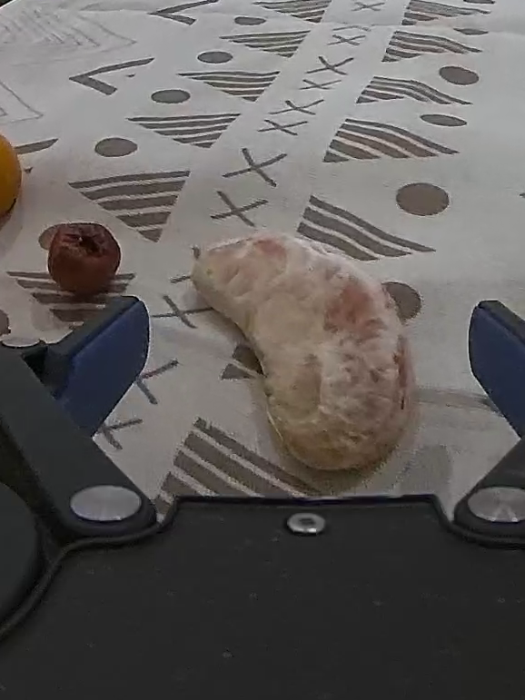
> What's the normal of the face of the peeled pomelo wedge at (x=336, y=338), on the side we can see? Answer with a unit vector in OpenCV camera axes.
[-0.38, -0.47, -0.80]
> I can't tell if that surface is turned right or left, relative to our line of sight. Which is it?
Left.
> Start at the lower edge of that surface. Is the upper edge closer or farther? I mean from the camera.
Farther.
